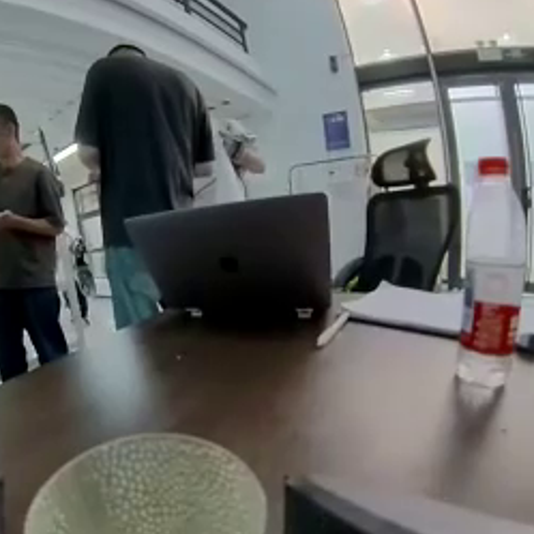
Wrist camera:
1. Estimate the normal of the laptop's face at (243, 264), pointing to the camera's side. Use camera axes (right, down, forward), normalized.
x=-0.10, y=0.68, z=-0.73
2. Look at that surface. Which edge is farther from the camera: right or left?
left
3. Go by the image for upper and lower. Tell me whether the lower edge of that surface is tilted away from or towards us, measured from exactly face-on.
away
